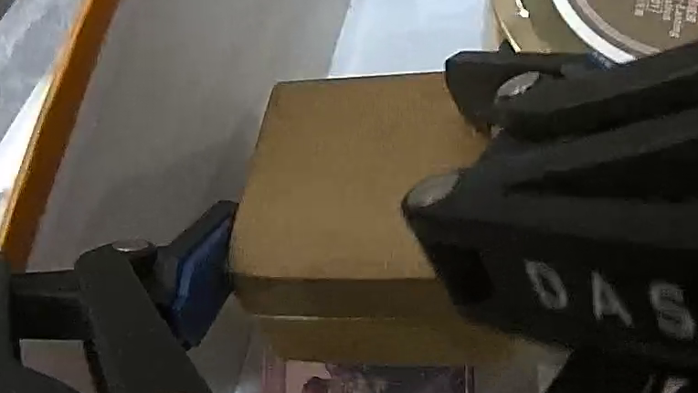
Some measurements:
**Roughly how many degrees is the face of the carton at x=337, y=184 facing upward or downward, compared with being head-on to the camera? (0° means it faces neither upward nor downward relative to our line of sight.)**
up by 40°

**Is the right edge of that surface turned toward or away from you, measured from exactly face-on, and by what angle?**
toward by 4°

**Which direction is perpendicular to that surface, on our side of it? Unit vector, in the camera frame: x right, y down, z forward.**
(-0.04, -0.62, -0.78)

